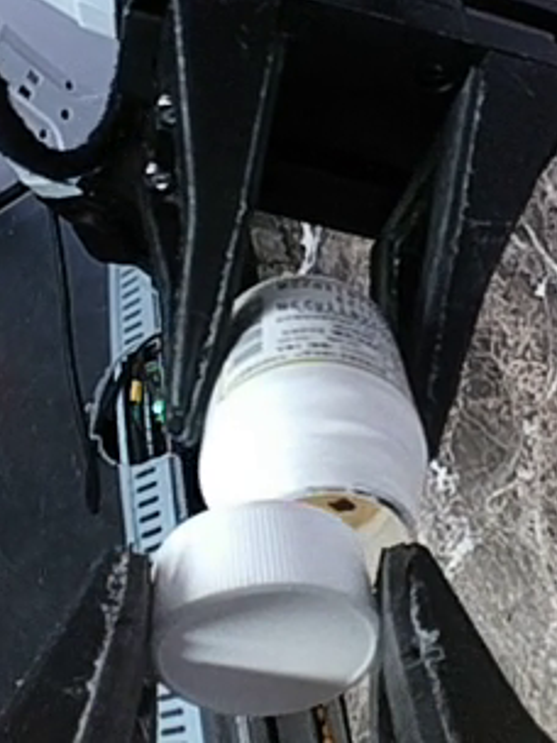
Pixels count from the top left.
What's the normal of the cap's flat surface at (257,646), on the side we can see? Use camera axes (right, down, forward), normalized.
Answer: (0.06, 0.52, -0.85)
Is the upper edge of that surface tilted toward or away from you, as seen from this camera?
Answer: toward
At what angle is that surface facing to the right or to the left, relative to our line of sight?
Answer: right by 4 degrees
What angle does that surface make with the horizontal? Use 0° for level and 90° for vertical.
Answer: 64 degrees
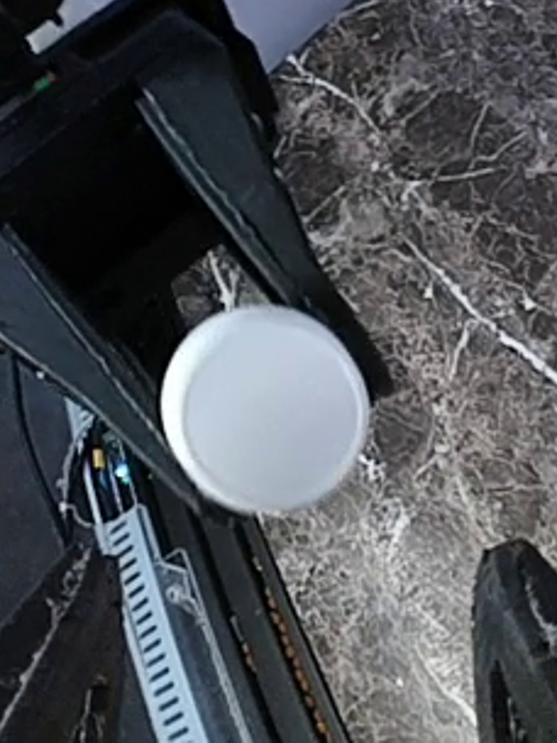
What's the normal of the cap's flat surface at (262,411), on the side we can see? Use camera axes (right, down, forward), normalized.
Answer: (0.11, 0.02, -0.99)
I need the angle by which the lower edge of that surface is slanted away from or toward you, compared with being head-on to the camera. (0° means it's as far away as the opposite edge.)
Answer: away by 4 degrees
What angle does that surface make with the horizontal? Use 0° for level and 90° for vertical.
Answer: 48 degrees
